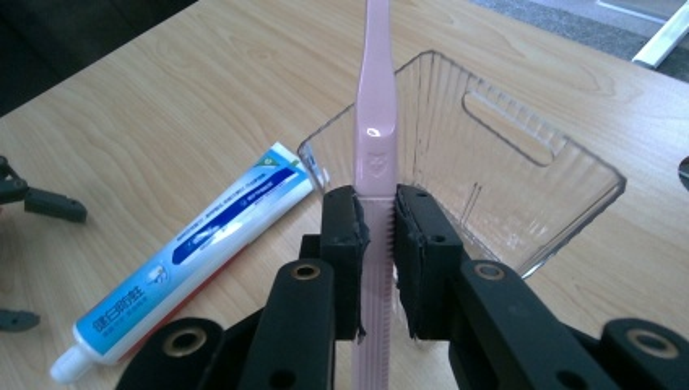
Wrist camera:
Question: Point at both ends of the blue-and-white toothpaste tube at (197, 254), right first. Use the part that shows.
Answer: (299, 161) and (56, 381)

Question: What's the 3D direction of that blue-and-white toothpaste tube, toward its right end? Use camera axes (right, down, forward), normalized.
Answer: x=0.64, y=-0.66, z=0.40

